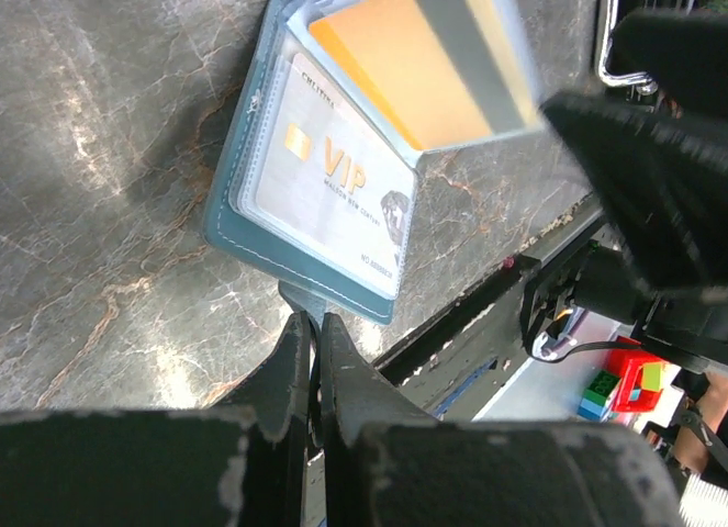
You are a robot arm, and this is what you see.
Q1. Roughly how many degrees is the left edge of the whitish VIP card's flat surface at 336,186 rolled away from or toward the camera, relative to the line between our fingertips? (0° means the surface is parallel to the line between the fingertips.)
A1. 51 degrees toward

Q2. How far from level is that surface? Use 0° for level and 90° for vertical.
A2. 18 degrees

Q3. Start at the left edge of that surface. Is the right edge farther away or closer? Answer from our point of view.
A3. Farther away

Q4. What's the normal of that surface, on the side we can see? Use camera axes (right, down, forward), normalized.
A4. x=0.83, y=0.02, z=-0.56

